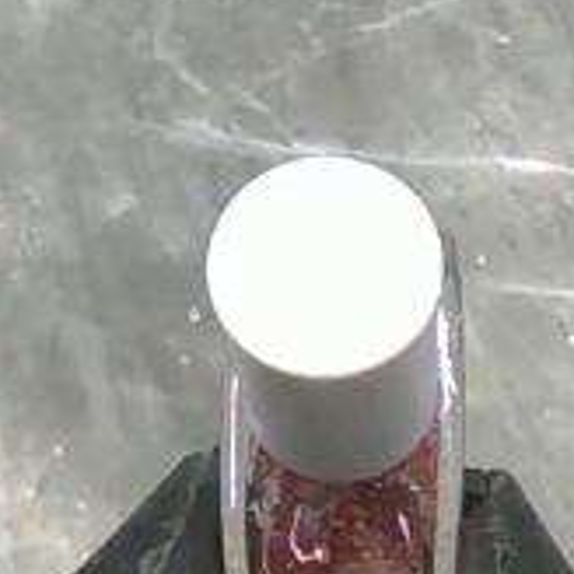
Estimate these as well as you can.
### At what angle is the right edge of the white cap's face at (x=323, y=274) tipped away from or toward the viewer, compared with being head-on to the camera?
4 degrees toward

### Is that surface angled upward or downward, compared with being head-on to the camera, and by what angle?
19 degrees up

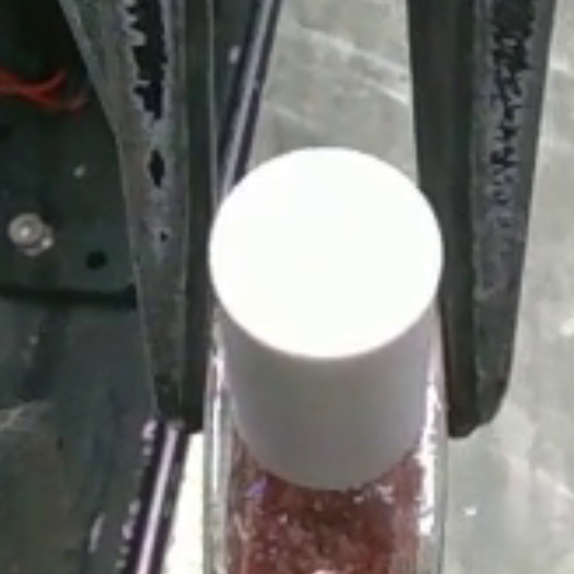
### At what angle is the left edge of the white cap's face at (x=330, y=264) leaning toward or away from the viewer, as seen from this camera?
1 degree toward

